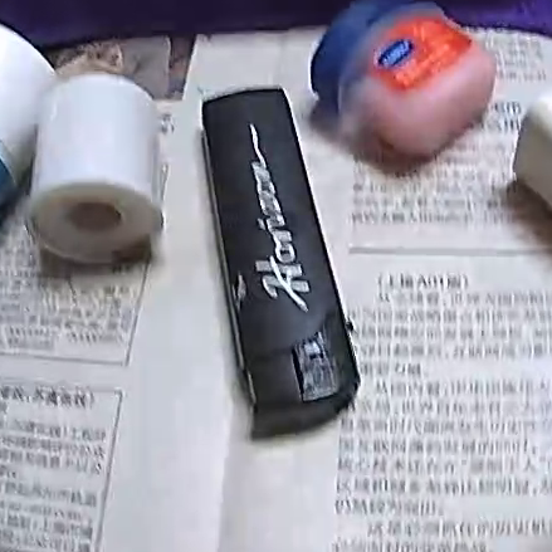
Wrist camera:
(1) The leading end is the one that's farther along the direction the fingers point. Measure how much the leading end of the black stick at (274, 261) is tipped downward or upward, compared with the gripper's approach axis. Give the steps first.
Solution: Ends: upper (237, 90); lower (313, 432)
Axis, lower to upper (right, down, forward): (-0.19, -0.85, 0.49)
Fingers: (0.04, -0.34, 0.94)
Result: up by 40°
